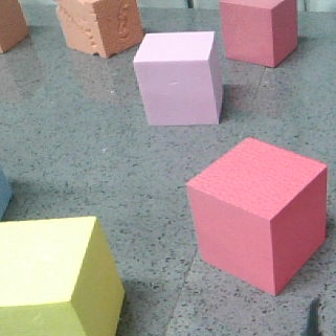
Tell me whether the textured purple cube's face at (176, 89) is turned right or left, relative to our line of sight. left
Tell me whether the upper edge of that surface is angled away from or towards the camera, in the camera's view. towards
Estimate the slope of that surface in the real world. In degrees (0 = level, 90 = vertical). 89 degrees
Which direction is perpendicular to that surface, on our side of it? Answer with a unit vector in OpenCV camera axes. [-0.16, 0.58, -0.80]
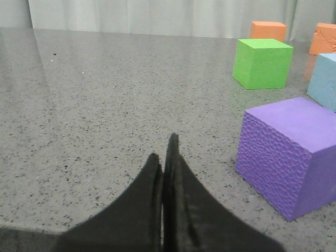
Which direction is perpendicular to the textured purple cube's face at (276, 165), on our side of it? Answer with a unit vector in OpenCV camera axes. [-0.90, 0.20, -0.38]
